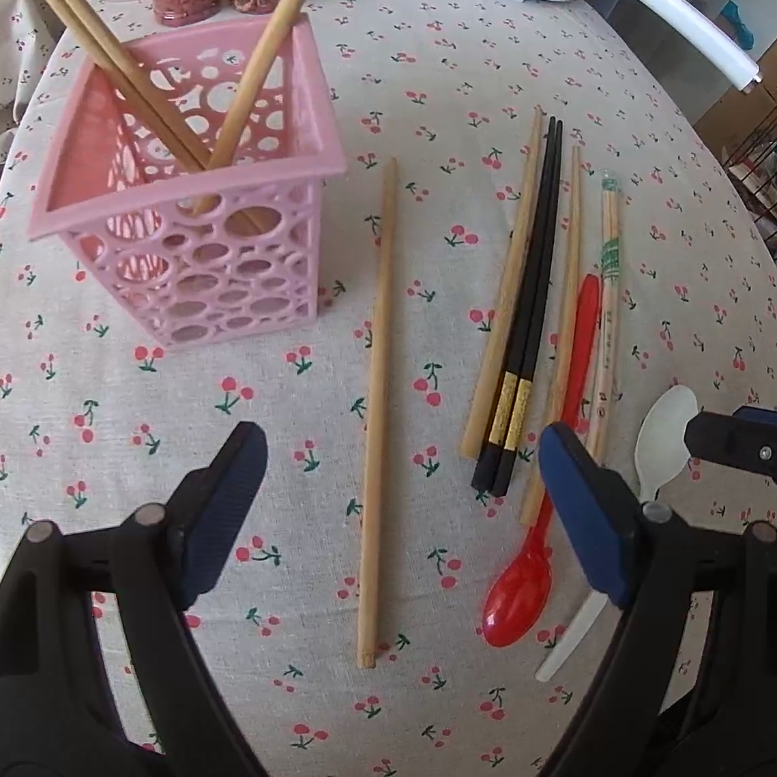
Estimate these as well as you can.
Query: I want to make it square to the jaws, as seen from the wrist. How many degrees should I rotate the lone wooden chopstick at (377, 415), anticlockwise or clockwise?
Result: turn it anticlockwise by 3 degrees
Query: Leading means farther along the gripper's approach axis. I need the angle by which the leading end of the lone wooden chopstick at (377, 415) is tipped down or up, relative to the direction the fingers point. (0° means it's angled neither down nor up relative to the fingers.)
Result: up by 51 degrees
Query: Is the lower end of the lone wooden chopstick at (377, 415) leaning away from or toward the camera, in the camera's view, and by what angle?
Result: toward by 15 degrees
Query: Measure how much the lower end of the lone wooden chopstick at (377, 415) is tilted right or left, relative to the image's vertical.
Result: left by 3 degrees
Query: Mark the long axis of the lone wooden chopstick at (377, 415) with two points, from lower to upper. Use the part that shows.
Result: (366, 668) and (392, 157)
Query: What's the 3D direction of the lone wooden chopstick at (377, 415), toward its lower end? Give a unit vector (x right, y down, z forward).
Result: x=-0.05, y=0.97, z=-0.24
